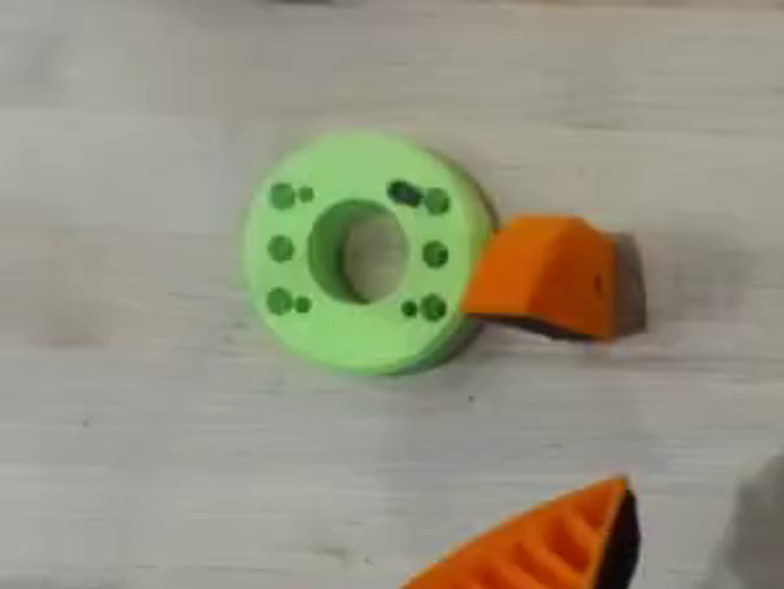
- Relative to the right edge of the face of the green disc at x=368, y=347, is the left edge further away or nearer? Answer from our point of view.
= further away
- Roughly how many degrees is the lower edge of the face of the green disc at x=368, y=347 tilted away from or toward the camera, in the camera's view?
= toward the camera by 4°
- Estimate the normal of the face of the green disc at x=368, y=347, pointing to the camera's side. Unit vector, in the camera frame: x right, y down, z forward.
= x=-0.46, y=-0.11, z=-0.88
